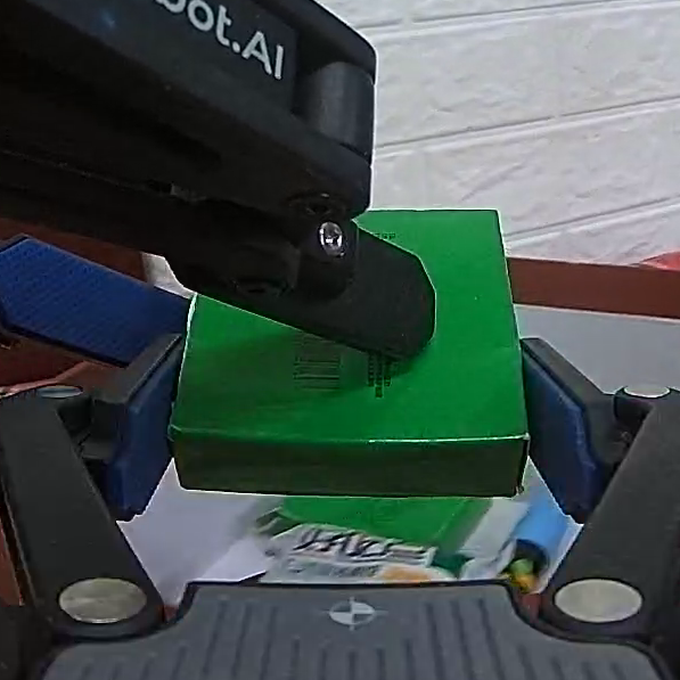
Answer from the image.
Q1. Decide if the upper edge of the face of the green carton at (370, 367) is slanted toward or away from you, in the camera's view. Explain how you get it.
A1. Normal (right, down, forward): (-0.01, -0.61, -0.79)
Result: away

